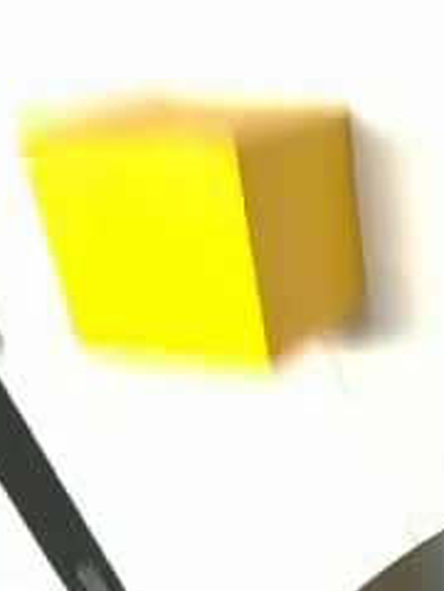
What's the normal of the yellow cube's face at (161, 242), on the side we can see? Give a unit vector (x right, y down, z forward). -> x=-0.51, y=0.32, z=-0.80
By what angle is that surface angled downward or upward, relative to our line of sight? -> 20° down.
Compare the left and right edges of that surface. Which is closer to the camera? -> Right.
